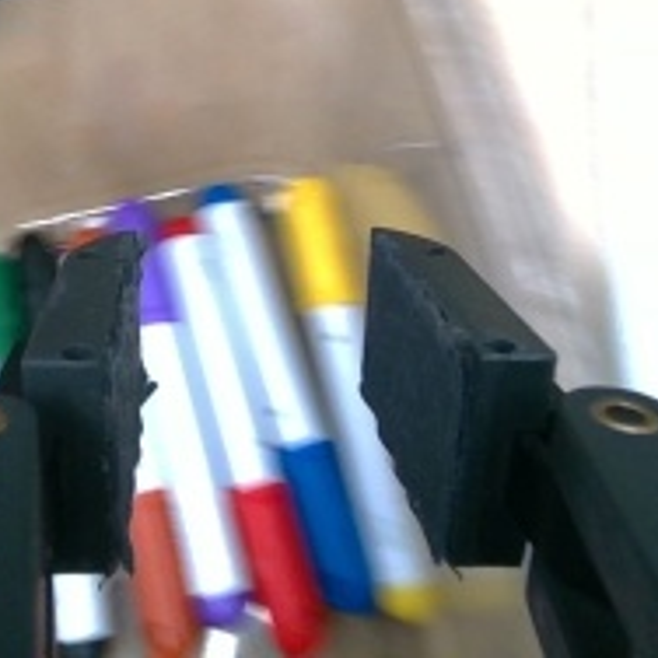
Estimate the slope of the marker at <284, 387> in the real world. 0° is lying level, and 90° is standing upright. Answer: 3 degrees
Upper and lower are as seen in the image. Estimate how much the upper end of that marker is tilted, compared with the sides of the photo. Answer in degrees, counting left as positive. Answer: 18
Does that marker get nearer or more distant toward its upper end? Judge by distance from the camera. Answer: More distant
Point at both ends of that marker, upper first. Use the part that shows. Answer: <219, 184> and <357, 615>
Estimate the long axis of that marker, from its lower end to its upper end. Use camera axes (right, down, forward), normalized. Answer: (-0.32, -0.92, 0.23)
